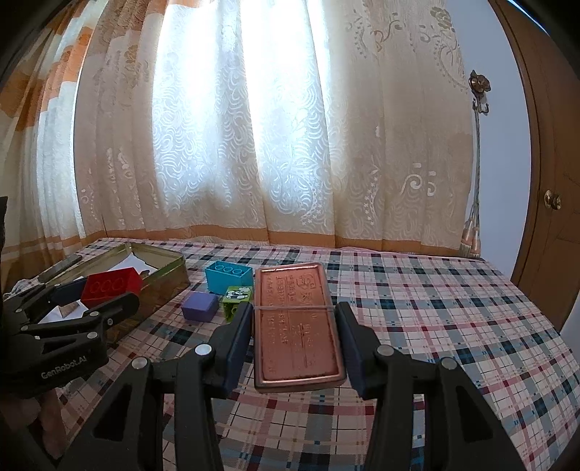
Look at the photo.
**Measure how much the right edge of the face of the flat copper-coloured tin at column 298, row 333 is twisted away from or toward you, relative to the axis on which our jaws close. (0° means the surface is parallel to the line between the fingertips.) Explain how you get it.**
Normal (right, down, forward): x=-0.06, y=-0.74, z=-0.67
Line between the fingertips: x=1.00, y=0.00, z=-0.01
Result: 3 deg toward me

